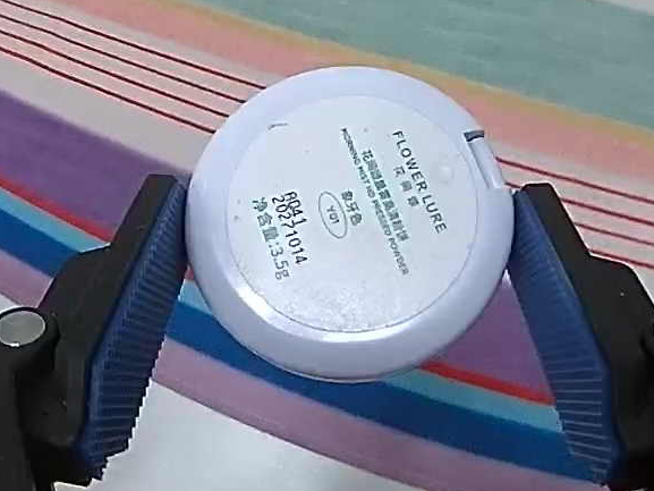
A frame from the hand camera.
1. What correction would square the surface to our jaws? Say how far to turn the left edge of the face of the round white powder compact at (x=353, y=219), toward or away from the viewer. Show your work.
Normal (right, down, forward): (0.00, -0.24, -0.97)
Line between the fingertips: (1.00, 0.01, -0.02)
Result: turn it away from the viewer by 1 degree
